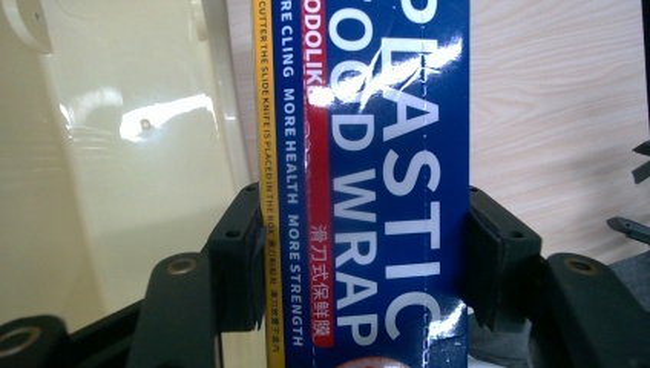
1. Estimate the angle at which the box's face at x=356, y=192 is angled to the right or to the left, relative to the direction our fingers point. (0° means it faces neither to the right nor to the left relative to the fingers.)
6° to the right
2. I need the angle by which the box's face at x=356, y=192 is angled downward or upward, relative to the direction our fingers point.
14° upward
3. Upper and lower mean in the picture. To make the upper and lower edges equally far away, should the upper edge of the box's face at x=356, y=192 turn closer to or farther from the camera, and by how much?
turn it 5° farther from the camera
